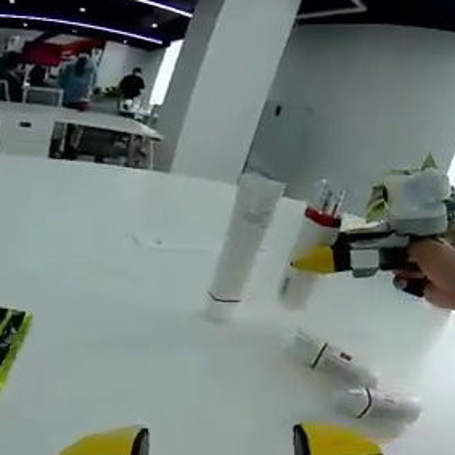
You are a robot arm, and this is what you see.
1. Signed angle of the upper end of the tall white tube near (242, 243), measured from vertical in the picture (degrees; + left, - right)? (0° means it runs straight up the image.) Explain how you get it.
Ends: upper (265, 177); lower (219, 309)
Result: -19
